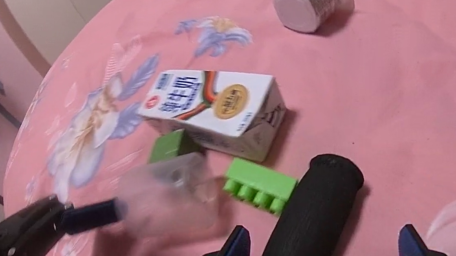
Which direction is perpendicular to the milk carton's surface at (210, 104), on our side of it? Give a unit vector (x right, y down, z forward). [-0.46, -0.48, -0.74]
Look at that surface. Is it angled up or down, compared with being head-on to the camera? up
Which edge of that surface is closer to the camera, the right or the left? right
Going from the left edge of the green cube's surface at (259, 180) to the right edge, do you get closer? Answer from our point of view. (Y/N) Y
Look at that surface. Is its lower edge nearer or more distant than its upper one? nearer
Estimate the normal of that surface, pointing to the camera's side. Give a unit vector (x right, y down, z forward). [-0.40, -0.49, -0.77]
